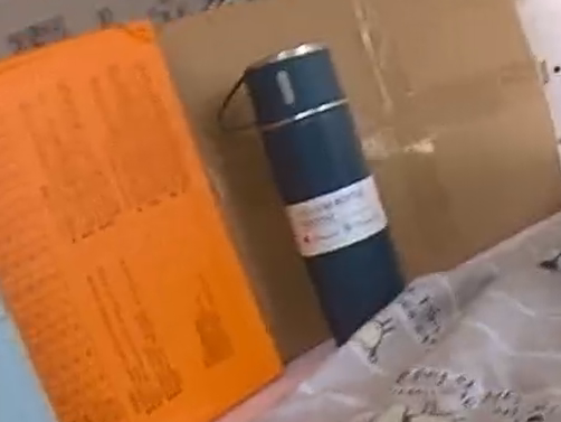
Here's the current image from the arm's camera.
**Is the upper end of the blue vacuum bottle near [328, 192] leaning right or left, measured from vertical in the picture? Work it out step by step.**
Ends: upper [284, 51]; lower [375, 333]
Result: Left.

